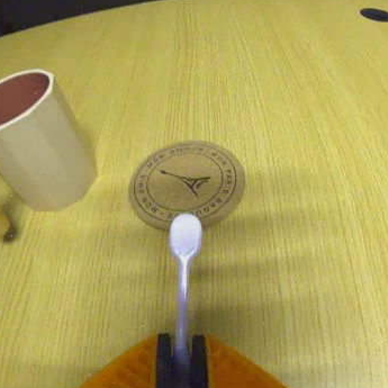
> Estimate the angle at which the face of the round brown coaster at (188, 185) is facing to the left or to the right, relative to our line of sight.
Left by 13 degrees.
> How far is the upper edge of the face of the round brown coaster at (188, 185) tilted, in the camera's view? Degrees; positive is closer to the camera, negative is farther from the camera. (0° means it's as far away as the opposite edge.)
-39
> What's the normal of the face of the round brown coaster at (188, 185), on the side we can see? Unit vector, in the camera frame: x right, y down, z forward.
[-0.16, -0.59, -0.79]
